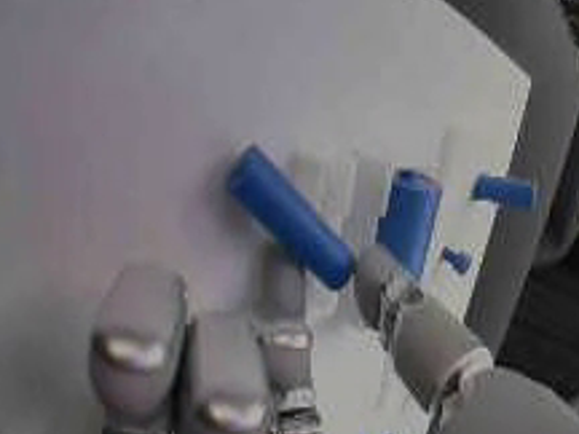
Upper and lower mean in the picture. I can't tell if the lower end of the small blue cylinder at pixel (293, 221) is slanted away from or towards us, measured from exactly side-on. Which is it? Away.
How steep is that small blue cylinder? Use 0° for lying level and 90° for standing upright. 21 degrees.
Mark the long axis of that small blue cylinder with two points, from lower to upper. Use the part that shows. (348, 280) and (236, 161)
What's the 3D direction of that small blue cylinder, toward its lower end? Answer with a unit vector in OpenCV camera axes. [0.70, 0.60, 0.40]
